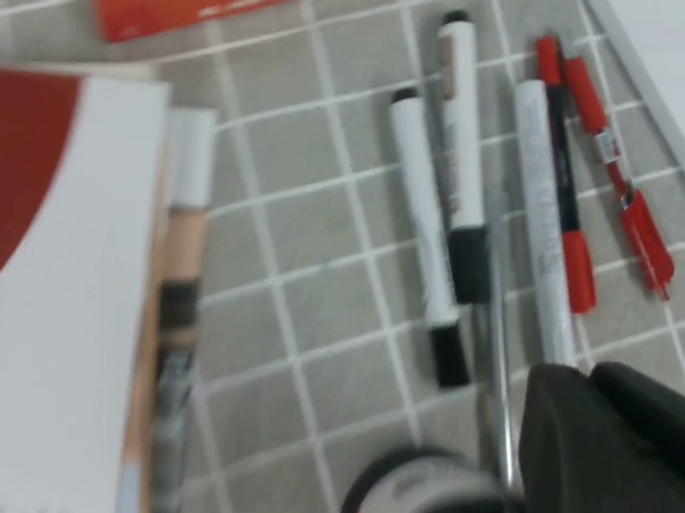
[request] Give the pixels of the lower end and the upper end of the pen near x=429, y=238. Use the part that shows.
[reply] x=456, y=386 and x=402, y=89
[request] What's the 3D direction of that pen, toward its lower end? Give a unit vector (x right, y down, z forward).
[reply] (0.16, 0.97, -0.17)
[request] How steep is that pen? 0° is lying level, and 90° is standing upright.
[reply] 4°
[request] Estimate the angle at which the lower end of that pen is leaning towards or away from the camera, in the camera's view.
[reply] towards the camera by 11°
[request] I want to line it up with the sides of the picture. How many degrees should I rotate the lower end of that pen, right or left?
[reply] turn it left by 10°
